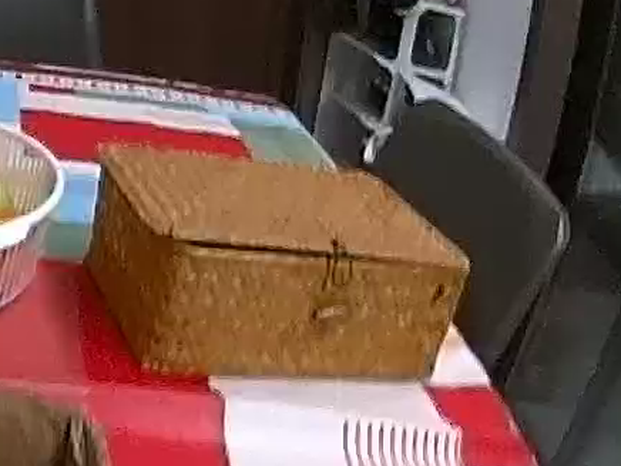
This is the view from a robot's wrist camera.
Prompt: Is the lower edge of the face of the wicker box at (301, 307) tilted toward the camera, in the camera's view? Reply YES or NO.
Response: NO

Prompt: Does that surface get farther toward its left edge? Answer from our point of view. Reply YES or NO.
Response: NO

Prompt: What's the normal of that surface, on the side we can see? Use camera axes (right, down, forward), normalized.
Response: (0.45, 0.41, -0.79)

